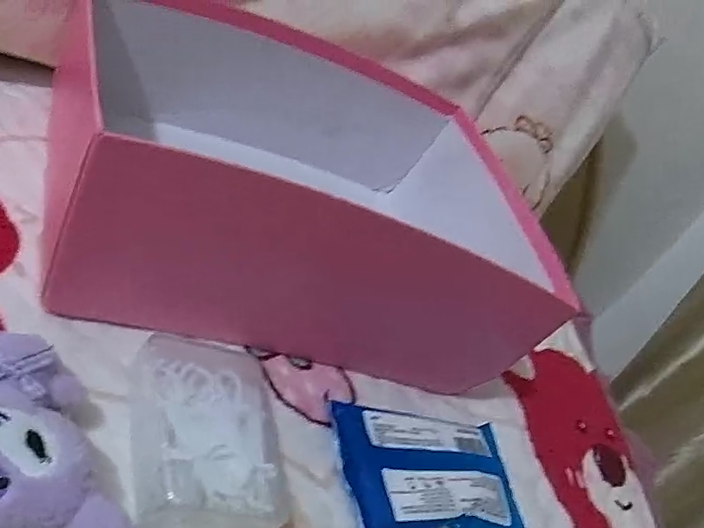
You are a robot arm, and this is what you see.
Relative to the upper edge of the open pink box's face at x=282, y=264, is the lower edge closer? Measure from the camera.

Nope

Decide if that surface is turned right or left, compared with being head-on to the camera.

Right

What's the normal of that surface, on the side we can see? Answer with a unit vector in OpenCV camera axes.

(0.22, 0.72, -0.65)

